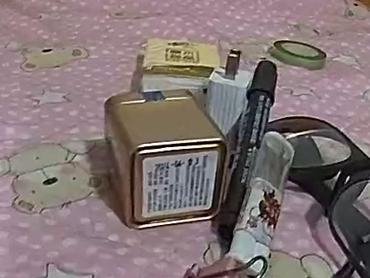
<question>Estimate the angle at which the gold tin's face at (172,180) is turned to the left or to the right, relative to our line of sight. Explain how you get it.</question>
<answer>Normal (right, down, forward): (0.30, 0.50, -0.81)
Result: Right by 20 degrees.</answer>
